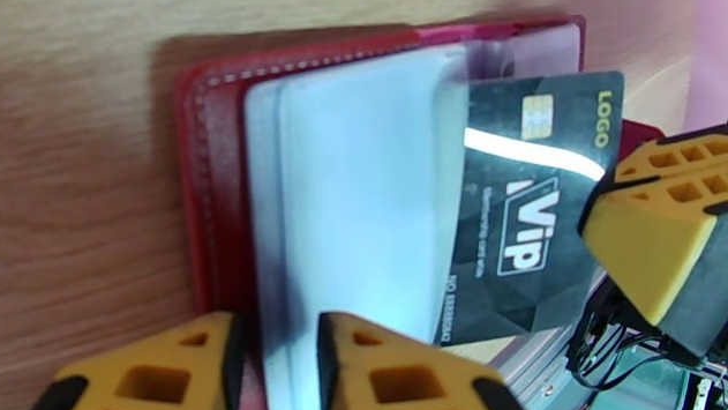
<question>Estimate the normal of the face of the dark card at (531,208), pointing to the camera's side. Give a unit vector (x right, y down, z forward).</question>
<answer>x=0.04, y=0.45, z=-0.89</answer>
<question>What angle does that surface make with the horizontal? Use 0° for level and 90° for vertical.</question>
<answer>40 deg</answer>
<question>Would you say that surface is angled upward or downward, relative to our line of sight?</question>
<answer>down</answer>
